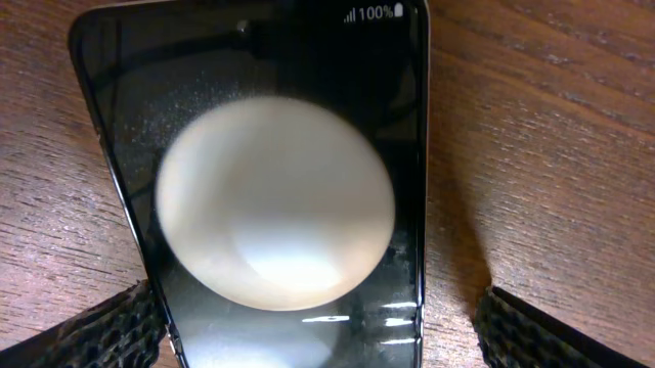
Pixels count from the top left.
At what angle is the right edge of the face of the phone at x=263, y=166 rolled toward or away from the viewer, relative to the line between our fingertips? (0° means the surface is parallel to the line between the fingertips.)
0°.
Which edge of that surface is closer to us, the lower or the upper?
Upper.
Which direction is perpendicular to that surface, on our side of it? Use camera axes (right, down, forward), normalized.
(-0.01, 0.32, -0.95)
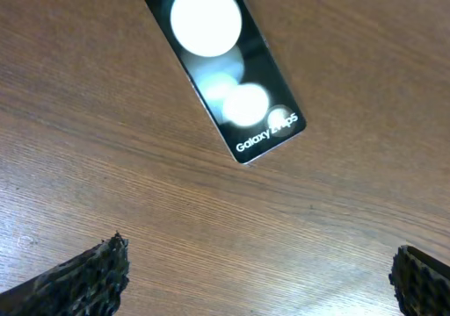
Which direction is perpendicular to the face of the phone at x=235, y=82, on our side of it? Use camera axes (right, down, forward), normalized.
(0.01, 0.10, -1.00)
